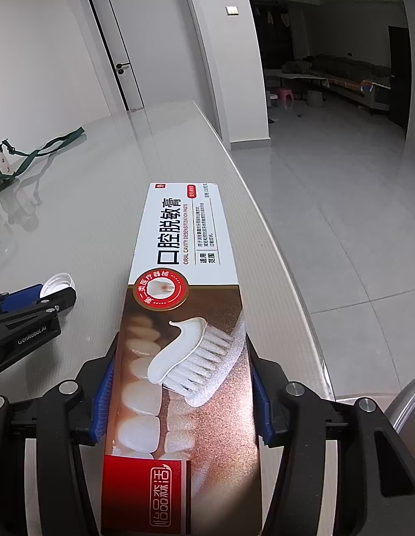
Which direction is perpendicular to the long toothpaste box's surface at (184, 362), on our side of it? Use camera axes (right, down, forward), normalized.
(0.06, -0.66, -0.75)

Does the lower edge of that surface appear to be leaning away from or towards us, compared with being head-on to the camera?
Towards

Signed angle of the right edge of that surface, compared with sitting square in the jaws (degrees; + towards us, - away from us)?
1

